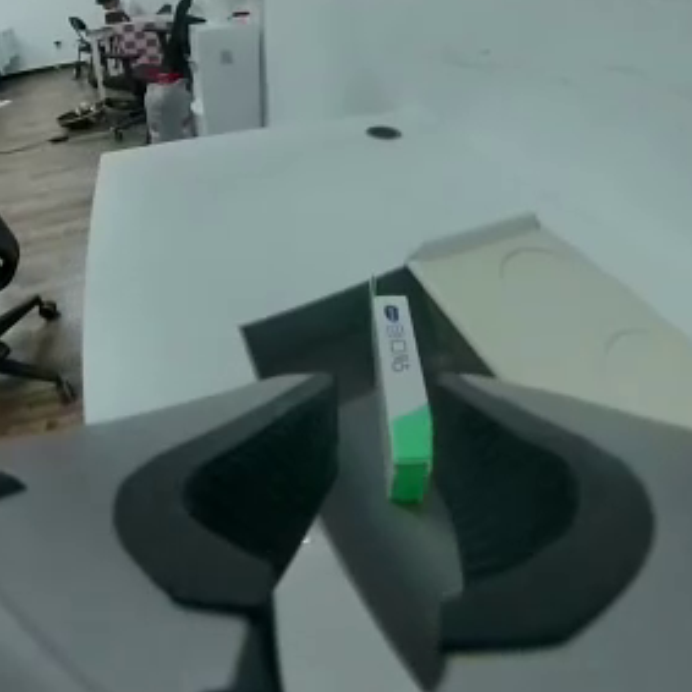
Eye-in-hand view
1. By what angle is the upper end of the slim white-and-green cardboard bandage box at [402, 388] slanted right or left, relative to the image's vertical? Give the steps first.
Ends: upper [387, 280]; lower [418, 504]
Result: 8 degrees left
